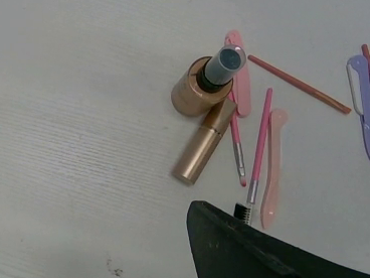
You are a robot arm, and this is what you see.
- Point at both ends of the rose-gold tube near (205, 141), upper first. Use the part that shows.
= (230, 99) and (181, 181)
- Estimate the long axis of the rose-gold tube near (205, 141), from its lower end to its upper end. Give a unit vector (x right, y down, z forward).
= [0.49, -0.83, 0.25]
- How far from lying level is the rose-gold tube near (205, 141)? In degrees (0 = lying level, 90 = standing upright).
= 3 degrees.
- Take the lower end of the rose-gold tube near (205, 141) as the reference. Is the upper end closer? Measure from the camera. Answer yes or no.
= No.
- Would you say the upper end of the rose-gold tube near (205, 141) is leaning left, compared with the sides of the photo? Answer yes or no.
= No.
